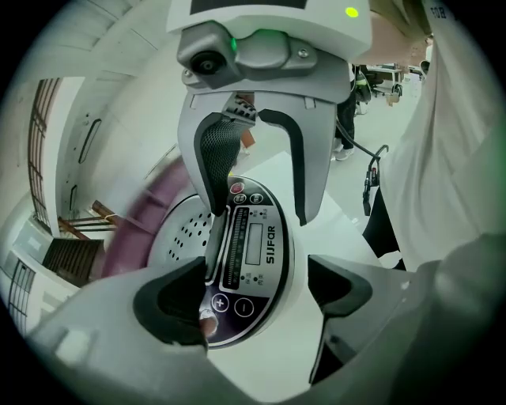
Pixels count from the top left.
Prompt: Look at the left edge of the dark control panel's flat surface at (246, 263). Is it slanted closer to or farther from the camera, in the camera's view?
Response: farther

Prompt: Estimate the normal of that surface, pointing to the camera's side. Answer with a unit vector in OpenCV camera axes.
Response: (-0.15, -0.57, -0.81)

